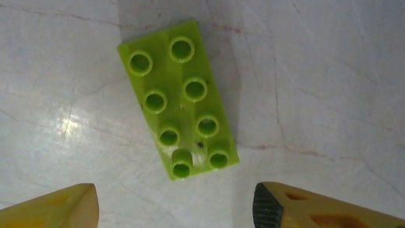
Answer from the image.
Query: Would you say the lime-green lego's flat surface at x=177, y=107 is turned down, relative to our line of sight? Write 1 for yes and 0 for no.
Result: 1
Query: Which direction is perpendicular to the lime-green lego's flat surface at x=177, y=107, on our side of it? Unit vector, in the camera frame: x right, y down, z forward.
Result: (0.09, 0.41, -0.91)
